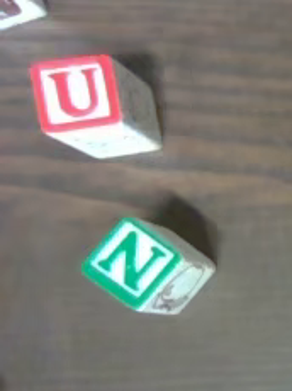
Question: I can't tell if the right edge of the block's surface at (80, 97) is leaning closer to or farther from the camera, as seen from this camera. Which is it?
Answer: Closer.

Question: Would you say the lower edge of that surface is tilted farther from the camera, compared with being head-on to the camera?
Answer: No.

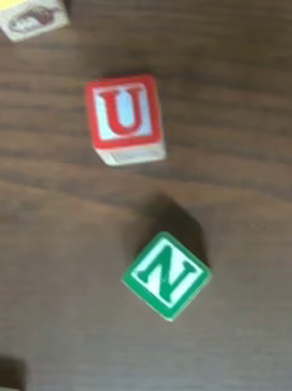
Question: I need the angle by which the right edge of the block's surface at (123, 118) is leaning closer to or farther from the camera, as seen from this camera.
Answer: 9° closer.

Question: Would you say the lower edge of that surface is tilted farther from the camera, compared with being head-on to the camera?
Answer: No.

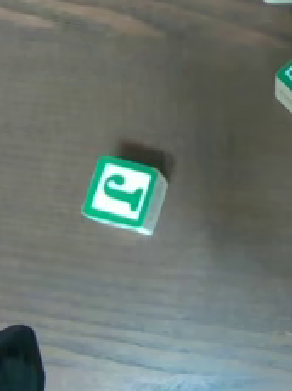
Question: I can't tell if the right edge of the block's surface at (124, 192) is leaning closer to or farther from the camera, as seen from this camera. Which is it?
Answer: Closer.

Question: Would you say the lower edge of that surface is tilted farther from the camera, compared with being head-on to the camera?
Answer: No.

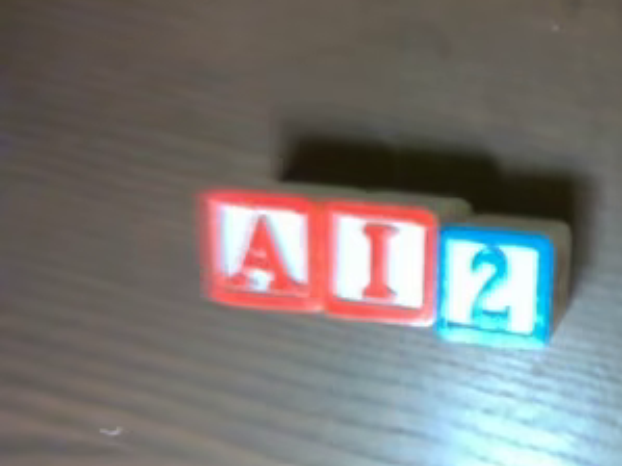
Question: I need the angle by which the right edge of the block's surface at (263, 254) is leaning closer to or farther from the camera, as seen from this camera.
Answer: 31° closer.

